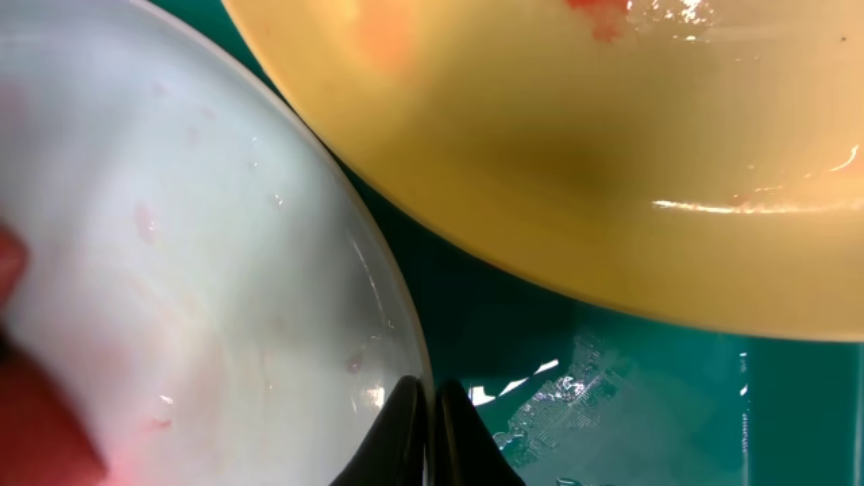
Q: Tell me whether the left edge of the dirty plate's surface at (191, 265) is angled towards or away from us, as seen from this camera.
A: Away.
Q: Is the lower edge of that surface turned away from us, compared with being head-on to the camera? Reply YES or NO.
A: YES
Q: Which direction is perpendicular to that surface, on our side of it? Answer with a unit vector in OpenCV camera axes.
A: x=-0.15, y=0.21, z=-0.97
